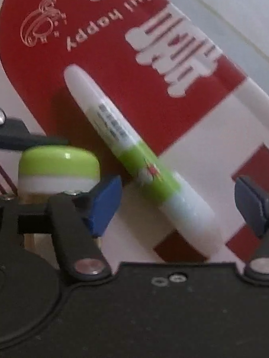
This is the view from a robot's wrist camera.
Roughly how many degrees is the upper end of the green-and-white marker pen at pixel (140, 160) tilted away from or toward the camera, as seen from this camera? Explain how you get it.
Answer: Ends: upper (65, 68); lower (220, 247)
Axis, lower to upper (right, down, forward): x=-0.65, y=-0.76, z=0.07
Result: Away by 7°
